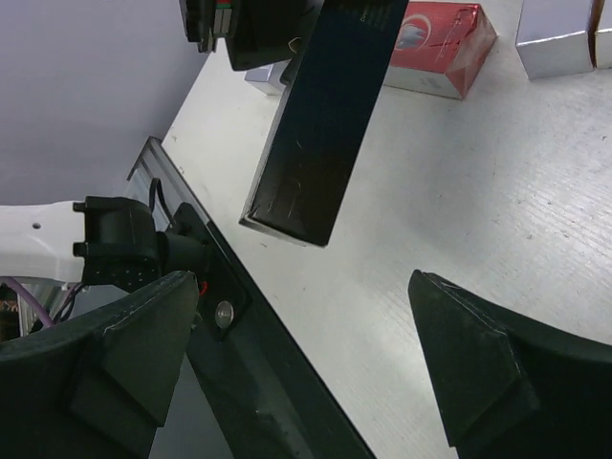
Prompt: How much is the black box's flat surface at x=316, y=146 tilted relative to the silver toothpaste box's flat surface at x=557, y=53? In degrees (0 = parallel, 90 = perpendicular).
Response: 90 deg.

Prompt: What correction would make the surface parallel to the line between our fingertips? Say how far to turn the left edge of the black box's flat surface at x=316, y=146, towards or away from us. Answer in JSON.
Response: {"turn": "away", "degrees": 14}

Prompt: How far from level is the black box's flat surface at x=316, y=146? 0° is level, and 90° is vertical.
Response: 56 deg.

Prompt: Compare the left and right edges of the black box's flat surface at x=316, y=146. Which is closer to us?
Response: The left edge.

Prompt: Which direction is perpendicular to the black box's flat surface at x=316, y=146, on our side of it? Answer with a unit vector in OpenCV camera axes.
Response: x=0.25, y=-0.03, z=-0.97

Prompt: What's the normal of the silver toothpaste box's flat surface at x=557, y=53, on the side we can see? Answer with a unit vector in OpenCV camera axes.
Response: x=-0.23, y=0.97, z=-0.09

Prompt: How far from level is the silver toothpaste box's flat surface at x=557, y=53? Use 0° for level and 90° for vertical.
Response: 89 deg.

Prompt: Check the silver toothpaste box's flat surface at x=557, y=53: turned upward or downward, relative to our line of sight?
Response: Down.

